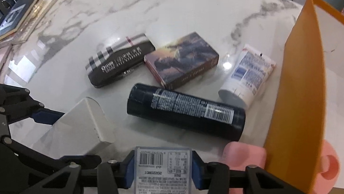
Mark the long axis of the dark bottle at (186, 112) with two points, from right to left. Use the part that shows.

(243, 128) and (129, 96)

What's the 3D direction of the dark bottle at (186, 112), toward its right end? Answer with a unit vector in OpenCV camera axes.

(0.95, 0.25, -0.20)

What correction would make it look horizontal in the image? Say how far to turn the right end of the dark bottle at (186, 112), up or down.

Turn it up by 16 degrees.

